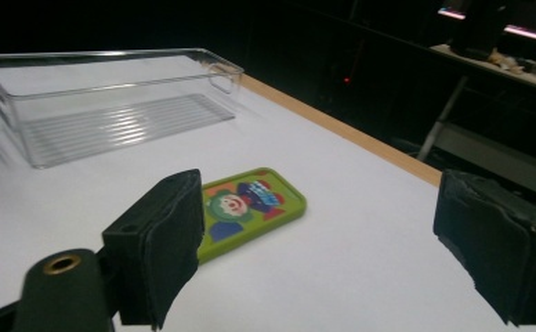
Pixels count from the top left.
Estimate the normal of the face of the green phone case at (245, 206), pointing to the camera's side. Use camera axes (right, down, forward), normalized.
(0.17, -0.82, -0.55)
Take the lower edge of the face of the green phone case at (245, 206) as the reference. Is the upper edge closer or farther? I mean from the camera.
farther
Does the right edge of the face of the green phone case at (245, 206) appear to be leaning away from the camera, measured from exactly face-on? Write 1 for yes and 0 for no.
1
